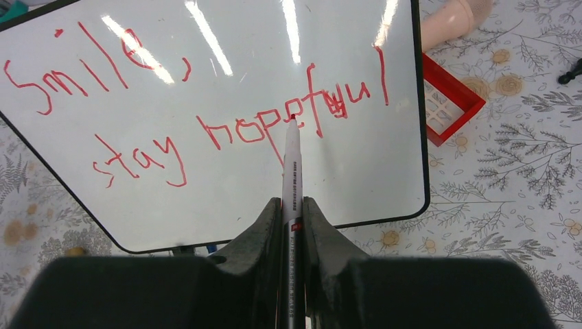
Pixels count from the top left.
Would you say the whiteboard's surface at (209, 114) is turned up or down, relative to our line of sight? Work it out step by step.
Normal (right, down, forward): [-0.11, 0.56, -0.82]
Result: down
